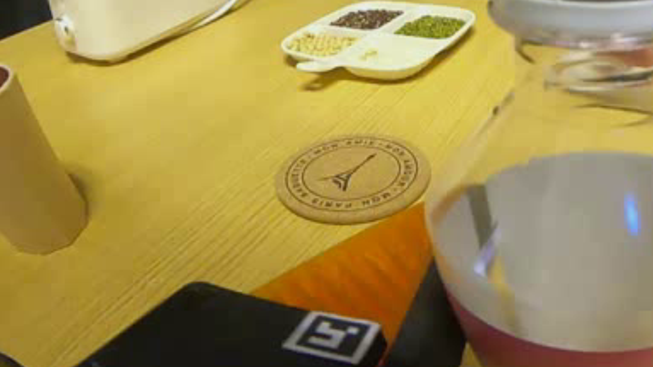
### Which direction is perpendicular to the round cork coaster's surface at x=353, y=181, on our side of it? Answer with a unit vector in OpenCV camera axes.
x=-0.28, y=-0.76, z=-0.59

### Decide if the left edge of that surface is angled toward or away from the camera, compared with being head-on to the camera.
Away.

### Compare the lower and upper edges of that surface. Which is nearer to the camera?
Lower.

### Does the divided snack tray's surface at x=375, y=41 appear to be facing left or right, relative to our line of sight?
Left.

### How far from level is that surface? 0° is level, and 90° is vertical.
1°.

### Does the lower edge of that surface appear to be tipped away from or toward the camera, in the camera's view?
Toward.

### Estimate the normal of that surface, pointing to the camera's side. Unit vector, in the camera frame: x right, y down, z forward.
x=-0.23, y=-0.77, z=-0.60

